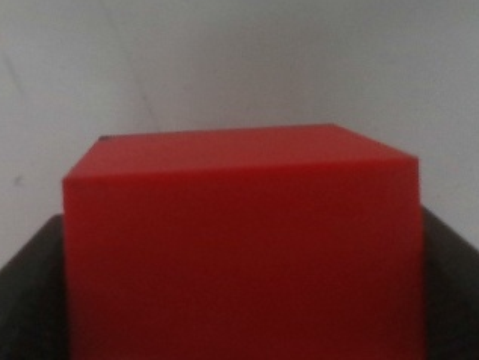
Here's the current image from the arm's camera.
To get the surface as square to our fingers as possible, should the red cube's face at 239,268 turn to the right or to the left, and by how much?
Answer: Turn it 5 degrees left.
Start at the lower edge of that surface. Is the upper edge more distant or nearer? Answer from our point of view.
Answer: Nearer.
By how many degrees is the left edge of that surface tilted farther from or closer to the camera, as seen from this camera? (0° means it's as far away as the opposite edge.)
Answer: 6 degrees closer.
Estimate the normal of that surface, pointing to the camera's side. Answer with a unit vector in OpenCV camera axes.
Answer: x=0.10, y=0.12, z=-0.99
